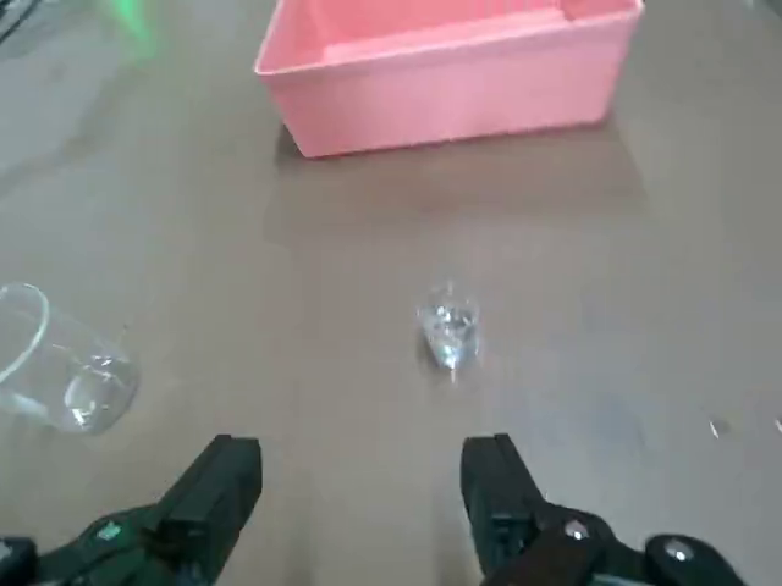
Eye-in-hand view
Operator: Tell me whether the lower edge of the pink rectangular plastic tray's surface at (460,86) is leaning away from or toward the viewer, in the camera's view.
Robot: Away.
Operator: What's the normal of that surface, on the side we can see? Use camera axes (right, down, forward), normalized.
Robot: x=-0.01, y=0.87, z=-0.49
